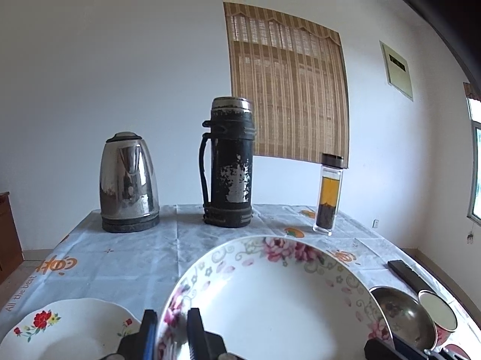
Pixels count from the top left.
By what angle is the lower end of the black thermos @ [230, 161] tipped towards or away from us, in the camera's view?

away from us by 5°

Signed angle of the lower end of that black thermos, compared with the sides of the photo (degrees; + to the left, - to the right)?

2

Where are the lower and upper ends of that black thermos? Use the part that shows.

[226, 227] and [230, 96]

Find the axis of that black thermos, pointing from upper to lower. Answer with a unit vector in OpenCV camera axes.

x=-0.07, y=0.99, z=0.15

